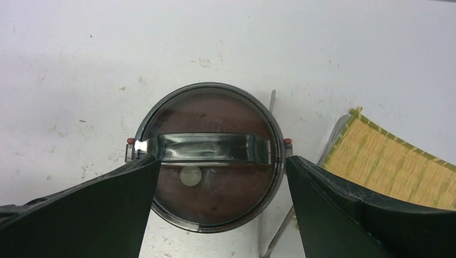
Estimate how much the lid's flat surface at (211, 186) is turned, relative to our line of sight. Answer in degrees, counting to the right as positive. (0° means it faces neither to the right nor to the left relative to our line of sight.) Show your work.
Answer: Normal (right, down, forward): (-0.04, -0.10, -0.99)
Result: -6
